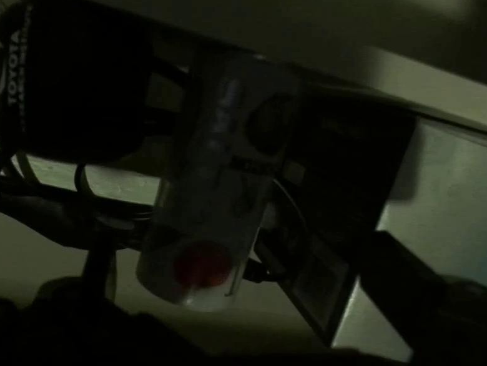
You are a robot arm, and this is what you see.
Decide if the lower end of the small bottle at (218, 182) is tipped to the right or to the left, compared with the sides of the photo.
to the left

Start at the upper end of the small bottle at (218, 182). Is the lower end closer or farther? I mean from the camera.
farther

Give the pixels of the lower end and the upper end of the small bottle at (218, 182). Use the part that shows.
(181, 305) and (257, 57)

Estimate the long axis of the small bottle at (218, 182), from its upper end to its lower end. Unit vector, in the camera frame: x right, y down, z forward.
(-0.30, 0.95, 0.13)

